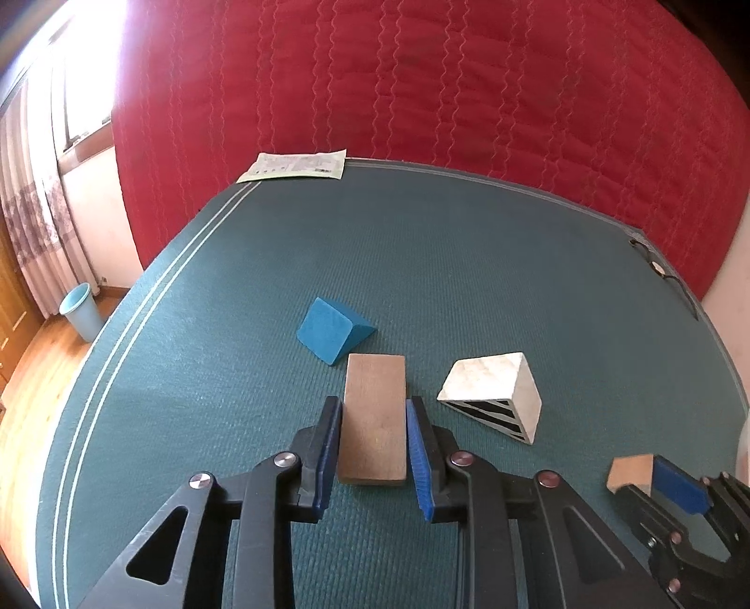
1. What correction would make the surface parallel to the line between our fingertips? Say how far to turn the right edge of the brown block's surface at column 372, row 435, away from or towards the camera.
0 degrees
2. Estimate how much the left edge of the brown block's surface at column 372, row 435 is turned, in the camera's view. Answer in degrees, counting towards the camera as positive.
0
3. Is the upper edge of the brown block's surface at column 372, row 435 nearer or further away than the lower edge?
further away
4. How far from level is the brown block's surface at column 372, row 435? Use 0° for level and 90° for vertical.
8 degrees
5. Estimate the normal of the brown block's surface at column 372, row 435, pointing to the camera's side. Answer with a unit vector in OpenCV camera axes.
[0.00, -0.62, -0.78]
